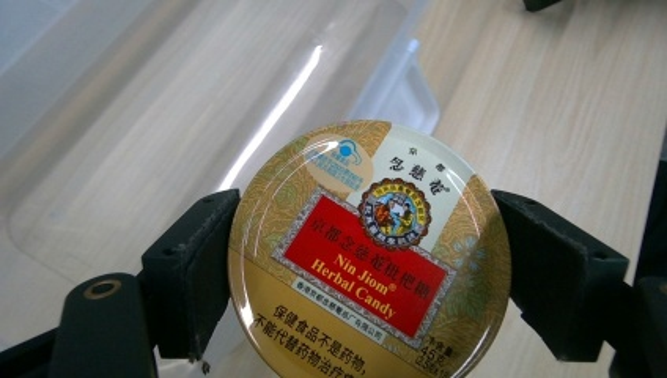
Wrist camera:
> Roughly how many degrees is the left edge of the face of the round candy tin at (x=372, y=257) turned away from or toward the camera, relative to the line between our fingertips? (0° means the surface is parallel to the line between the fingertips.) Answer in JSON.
{"direction": "none", "degrees": 0}
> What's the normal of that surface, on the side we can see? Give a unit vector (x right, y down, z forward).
(0.00, -0.14, -0.99)
